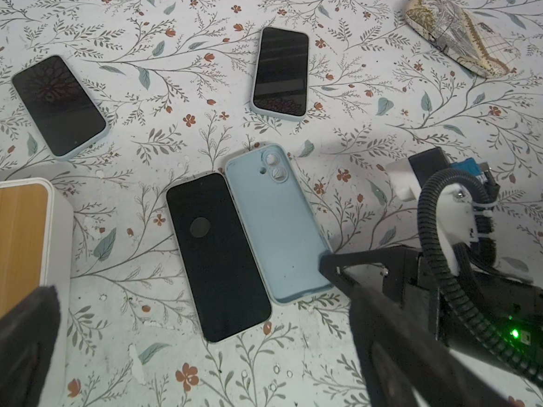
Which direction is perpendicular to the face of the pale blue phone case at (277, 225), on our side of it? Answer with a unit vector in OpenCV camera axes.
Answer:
[0.21, -0.31, -0.93]
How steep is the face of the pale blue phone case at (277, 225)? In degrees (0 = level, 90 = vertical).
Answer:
1°
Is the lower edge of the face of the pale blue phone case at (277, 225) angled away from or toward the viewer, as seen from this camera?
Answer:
toward
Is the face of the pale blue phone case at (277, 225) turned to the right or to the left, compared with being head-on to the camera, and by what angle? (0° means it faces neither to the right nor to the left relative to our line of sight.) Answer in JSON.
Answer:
{"direction": "right", "degrees": 13}
